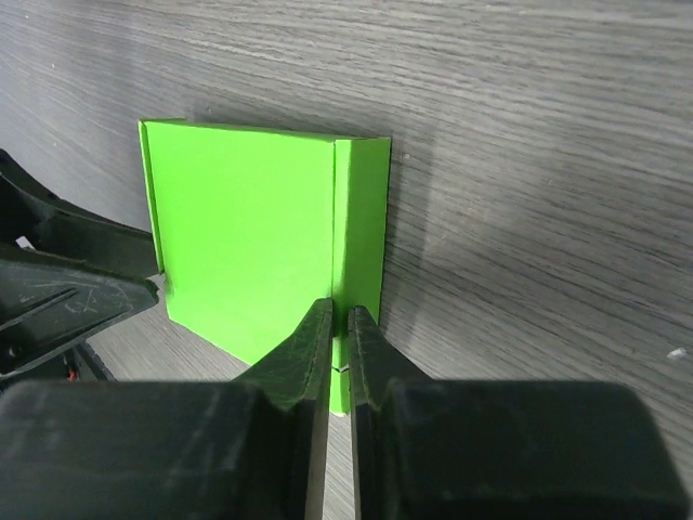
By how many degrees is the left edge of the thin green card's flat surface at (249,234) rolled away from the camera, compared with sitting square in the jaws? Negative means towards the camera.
40

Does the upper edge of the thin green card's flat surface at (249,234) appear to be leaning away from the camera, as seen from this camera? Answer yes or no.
No.

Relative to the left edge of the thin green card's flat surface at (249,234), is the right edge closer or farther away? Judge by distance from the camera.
Closer.

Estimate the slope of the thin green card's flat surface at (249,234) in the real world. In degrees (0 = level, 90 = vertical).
2°.

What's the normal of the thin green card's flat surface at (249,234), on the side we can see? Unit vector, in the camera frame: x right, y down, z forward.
x=-0.65, y=0.28, z=-0.71

